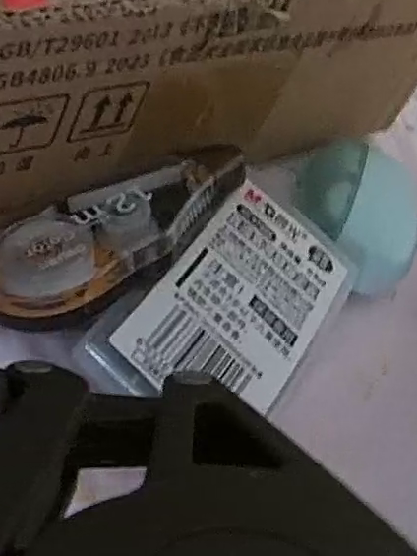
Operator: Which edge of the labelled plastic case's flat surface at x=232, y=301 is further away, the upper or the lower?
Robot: upper
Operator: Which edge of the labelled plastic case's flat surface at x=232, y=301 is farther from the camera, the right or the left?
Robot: right
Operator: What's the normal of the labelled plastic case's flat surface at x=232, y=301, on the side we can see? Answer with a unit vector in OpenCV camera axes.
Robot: x=0.43, y=-0.51, z=-0.75
